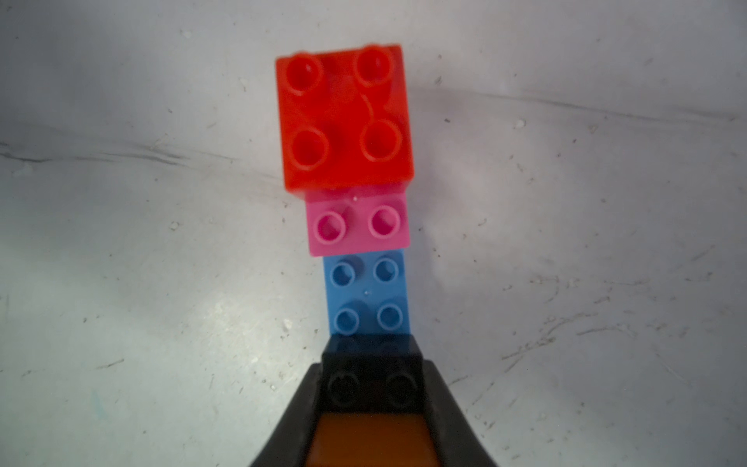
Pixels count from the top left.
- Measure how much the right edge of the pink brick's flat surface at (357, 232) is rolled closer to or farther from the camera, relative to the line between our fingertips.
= closer by 2°
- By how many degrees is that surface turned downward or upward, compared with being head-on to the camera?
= down by 2°
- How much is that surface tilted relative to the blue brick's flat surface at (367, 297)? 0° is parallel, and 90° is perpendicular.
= 4°
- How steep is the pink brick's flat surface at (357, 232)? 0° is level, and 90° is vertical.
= 2°
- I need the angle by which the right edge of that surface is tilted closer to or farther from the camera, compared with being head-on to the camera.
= closer by 4°
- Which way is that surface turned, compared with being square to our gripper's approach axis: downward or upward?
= up
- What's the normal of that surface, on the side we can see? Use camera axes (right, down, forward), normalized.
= (-0.02, 0.04, -1.00)
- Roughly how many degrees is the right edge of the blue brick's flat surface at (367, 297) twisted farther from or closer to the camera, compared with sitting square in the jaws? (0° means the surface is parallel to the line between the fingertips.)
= closer by 1°
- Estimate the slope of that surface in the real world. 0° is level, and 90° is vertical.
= 3°
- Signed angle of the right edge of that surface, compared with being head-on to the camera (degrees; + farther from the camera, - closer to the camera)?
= -2
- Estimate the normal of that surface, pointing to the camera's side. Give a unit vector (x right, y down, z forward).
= (-0.01, -0.02, -1.00)
